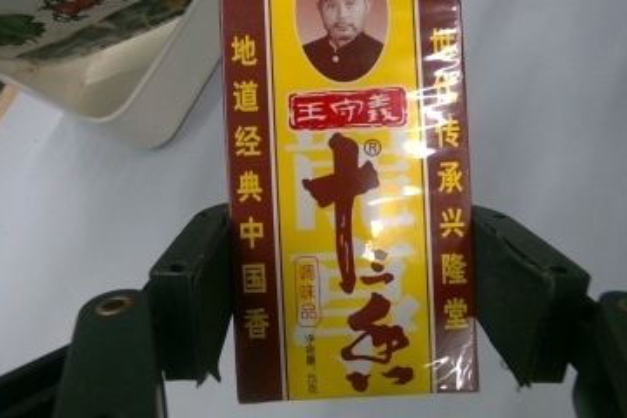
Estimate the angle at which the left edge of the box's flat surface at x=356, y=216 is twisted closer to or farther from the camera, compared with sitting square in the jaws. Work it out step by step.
Normal (right, down, forward): (0.00, 0.00, -1.00)
Line between the fingertips: (1.00, 0.00, 0.01)
Result: Farther by 1 degree.
